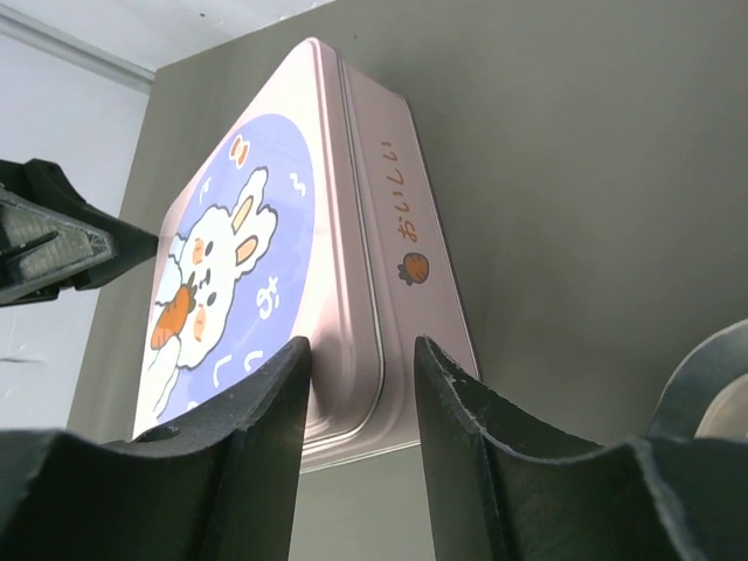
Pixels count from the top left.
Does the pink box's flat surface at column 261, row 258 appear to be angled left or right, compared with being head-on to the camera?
Left.

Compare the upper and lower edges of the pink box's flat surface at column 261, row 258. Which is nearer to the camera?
The lower edge.

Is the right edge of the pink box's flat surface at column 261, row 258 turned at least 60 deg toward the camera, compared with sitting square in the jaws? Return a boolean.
False

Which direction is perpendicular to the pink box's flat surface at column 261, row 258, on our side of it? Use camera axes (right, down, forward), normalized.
(-0.73, -0.23, -0.64)

